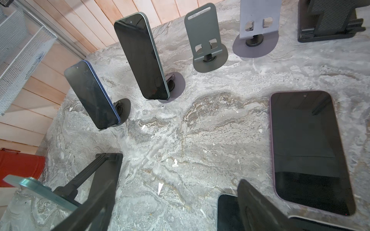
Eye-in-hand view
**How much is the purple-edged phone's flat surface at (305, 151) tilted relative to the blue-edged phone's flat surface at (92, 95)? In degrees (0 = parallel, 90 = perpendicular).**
47 degrees

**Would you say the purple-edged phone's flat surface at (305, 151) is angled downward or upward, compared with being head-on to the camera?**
Up

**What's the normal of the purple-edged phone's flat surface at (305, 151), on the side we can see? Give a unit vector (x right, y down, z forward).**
x=-0.33, y=-0.37, z=-0.87

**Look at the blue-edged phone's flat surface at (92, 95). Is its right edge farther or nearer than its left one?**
Nearer

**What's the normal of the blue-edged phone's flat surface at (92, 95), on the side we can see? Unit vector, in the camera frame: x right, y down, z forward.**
x=-0.08, y=0.38, z=-0.92

